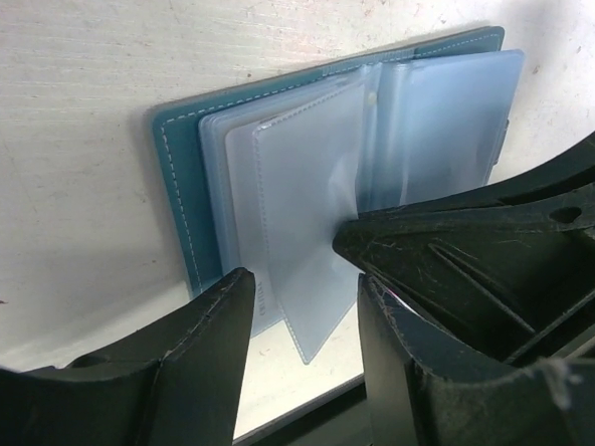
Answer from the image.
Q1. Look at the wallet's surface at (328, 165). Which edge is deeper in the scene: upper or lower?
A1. lower

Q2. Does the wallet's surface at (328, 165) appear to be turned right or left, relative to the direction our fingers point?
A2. right

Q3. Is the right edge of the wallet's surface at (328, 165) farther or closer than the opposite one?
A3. farther

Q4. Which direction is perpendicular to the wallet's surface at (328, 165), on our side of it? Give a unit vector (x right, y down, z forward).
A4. [0.53, 0.45, -0.72]

